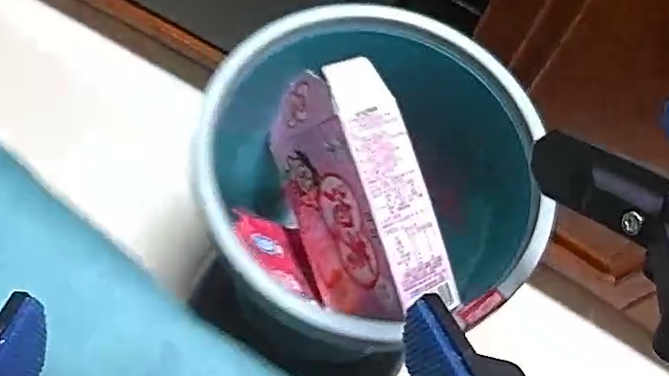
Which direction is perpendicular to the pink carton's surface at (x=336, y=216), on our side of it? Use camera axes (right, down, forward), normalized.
x=-0.82, y=0.30, z=-0.50

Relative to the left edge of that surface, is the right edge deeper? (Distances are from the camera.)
no

